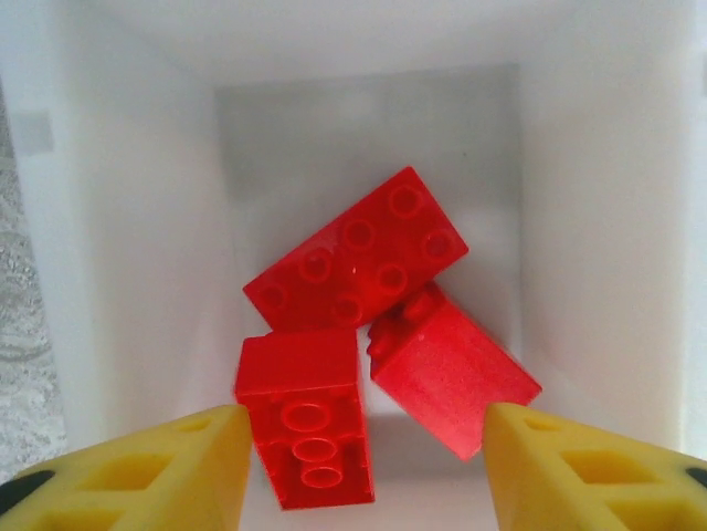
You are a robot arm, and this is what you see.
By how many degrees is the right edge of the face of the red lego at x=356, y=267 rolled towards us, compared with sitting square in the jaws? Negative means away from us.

1

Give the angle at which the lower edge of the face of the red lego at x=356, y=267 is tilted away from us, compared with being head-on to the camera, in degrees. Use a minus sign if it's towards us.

7

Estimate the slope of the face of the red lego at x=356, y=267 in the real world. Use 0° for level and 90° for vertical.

3°

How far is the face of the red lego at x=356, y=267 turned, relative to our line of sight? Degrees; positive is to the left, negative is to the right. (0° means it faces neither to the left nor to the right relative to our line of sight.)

2

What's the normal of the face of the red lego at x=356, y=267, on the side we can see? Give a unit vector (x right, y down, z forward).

[-0.05, 0.12, -0.99]

